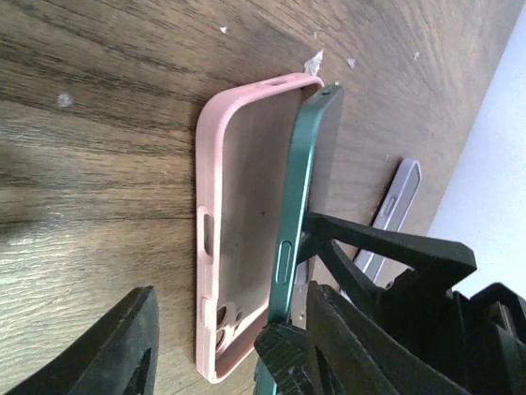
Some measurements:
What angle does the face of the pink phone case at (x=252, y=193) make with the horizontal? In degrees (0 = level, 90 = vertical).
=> 4 deg.
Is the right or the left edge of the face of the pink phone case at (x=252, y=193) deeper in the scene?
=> The right edge.
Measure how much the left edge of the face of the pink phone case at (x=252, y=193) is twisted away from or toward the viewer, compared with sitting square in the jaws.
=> Toward the viewer by 50 deg.
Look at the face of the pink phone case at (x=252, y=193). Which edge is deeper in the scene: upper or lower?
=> The lower edge.
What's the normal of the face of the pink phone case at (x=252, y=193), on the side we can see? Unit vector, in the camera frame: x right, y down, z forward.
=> [0.81, 0.39, -0.44]
